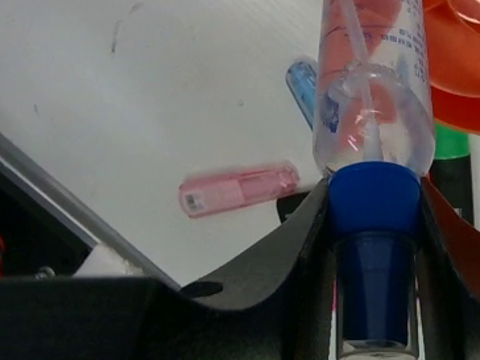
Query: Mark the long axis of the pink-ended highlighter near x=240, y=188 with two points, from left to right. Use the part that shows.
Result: x=179, y=200 and x=298, y=176
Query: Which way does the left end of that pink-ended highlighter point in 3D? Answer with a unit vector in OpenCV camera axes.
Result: x=-0.91, y=0.18, z=0.37
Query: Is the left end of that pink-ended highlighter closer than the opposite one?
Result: No.
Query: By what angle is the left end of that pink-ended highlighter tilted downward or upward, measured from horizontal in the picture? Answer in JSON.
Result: {"direction": "down", "degrees": 12}
